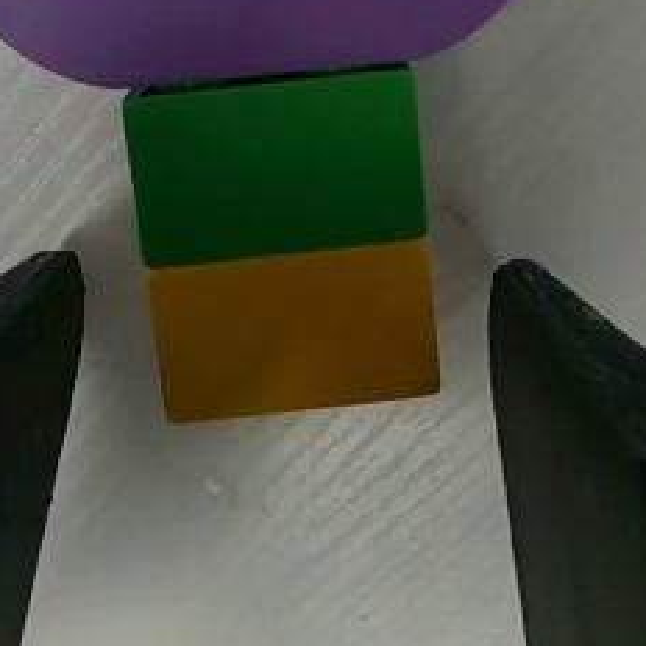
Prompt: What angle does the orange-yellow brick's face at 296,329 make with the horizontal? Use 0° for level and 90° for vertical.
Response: 5°

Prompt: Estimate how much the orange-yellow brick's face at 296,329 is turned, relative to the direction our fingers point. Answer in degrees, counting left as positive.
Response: -2

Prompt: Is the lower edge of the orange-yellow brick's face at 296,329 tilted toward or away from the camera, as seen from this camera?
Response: Away

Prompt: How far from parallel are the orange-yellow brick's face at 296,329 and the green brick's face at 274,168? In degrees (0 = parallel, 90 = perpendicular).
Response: 3°

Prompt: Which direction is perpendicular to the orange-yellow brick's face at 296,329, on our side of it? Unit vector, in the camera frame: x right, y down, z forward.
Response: (0.03, 0.47, -0.88)

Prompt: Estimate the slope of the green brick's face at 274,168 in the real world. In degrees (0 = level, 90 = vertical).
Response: 3°

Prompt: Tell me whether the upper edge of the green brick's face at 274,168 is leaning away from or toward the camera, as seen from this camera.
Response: Toward

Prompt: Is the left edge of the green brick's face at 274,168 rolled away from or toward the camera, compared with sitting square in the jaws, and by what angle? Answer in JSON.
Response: {"direction": "toward", "degrees": 2}

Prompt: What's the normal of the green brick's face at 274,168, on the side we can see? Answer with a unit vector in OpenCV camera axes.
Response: (0.04, 0.42, -0.90)

